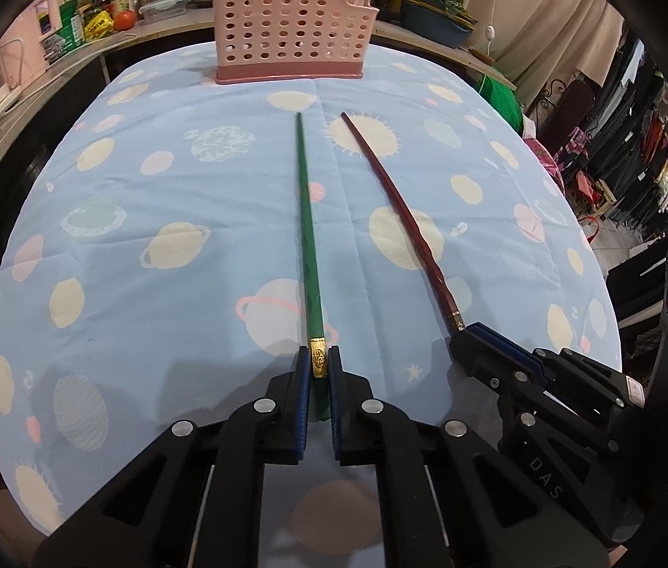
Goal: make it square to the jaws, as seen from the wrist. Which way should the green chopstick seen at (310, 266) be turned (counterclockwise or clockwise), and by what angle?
turn it CW by 7 degrees
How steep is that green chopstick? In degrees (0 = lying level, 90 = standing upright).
1 degree
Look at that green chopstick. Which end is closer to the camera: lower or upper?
lower
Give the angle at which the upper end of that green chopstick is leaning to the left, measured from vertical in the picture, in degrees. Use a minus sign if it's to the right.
5
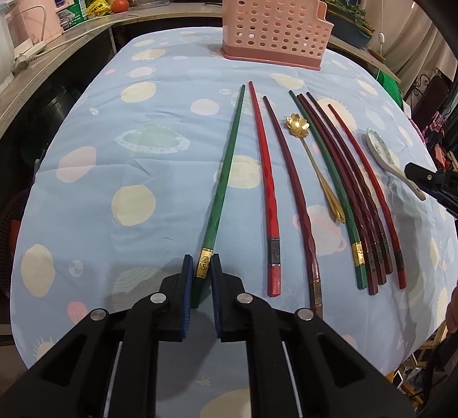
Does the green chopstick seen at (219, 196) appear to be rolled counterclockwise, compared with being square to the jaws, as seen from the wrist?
no
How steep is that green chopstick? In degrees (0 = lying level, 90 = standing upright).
1 degree
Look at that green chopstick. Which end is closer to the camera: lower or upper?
lower
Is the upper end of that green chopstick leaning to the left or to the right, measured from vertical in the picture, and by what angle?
right by 13 degrees
